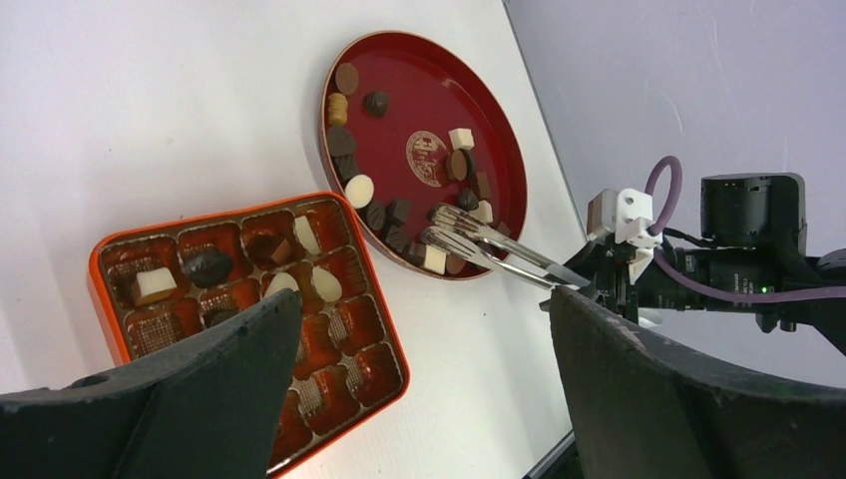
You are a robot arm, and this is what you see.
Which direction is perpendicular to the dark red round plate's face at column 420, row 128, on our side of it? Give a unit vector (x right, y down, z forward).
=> x=0.61, y=-0.24, z=-0.76
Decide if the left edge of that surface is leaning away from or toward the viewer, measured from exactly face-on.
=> Toward
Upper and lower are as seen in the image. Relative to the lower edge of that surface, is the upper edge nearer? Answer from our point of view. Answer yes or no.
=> No
